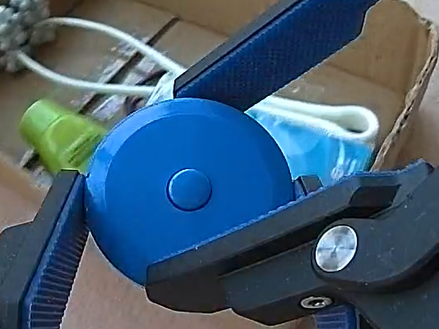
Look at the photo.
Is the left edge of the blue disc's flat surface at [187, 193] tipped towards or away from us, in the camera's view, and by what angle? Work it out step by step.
Normal (right, down, forward): x=0.05, y=-0.28, z=-0.96
Result: 0 degrees
